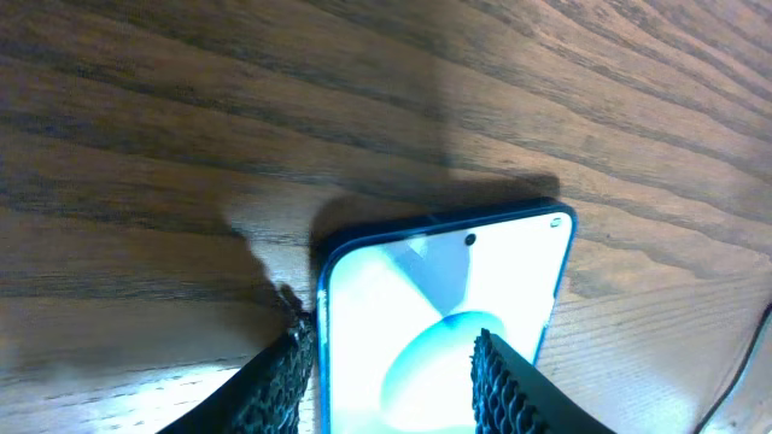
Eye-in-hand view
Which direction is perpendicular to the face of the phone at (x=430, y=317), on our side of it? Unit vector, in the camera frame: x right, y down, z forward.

(0.41, 0.40, -0.82)

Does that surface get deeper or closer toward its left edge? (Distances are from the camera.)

closer

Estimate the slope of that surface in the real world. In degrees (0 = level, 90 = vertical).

2°

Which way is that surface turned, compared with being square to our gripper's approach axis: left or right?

right

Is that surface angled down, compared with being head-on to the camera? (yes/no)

yes

